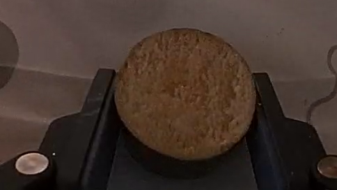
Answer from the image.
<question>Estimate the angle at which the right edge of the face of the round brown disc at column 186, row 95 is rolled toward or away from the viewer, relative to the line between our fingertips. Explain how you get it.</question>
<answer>Normal (right, down, forward): [0.00, -0.34, -0.94]
Line between the fingertips: [1.00, 0.01, -0.01]
Result: 0 degrees.</answer>
